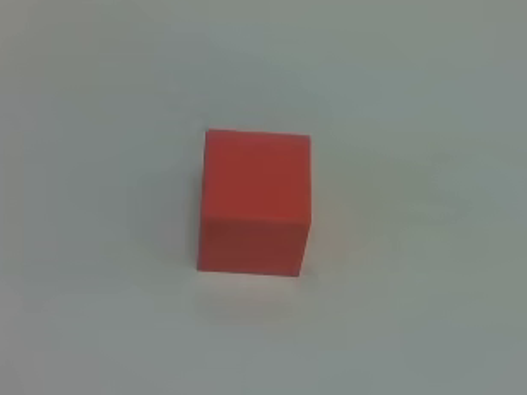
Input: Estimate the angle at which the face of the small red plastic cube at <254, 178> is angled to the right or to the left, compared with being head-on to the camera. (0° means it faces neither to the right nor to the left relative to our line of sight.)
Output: right by 5 degrees
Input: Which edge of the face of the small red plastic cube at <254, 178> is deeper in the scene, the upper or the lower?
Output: upper
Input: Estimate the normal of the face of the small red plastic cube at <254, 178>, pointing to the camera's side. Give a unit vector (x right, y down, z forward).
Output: (0.08, -0.57, -0.82)
